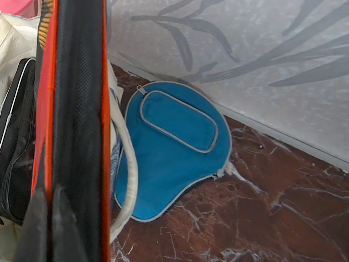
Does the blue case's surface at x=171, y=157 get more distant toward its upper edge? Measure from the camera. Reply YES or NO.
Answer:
YES
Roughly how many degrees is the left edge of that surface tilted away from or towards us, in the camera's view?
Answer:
towards by 20°
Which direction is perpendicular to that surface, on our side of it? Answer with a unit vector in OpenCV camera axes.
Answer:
x=0.33, y=-0.31, z=-0.89
